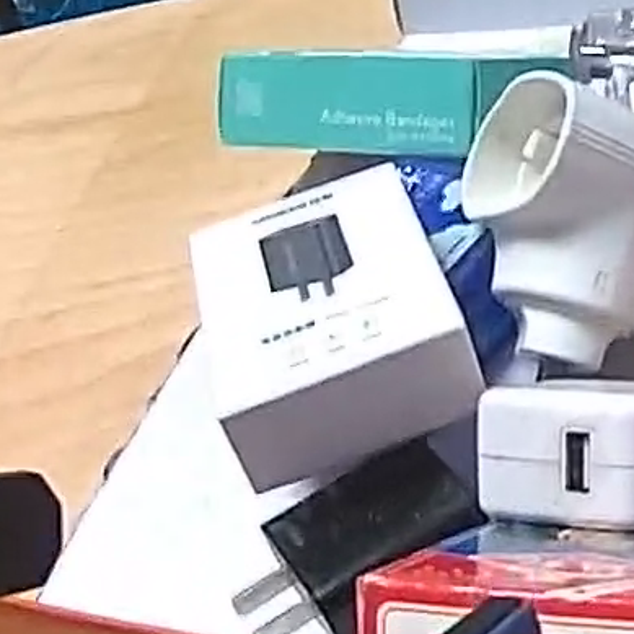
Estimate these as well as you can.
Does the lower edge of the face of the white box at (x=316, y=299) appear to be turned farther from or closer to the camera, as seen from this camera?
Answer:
Closer.
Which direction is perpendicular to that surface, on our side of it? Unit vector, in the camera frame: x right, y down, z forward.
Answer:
(-0.29, -0.75, -0.60)
